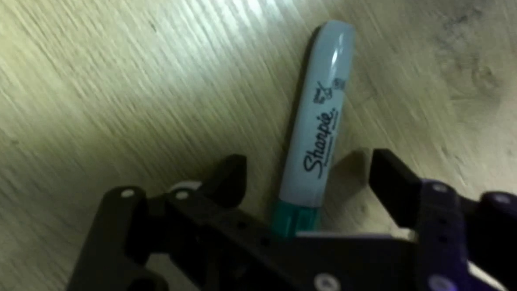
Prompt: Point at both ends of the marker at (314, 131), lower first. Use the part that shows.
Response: (290, 237) and (340, 21)

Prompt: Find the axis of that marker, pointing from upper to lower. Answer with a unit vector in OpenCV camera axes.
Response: [-0.21, 0.97, 0.09]

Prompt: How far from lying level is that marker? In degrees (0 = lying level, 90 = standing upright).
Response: 0 degrees

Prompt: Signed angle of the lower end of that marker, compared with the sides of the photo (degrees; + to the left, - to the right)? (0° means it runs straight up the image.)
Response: 13

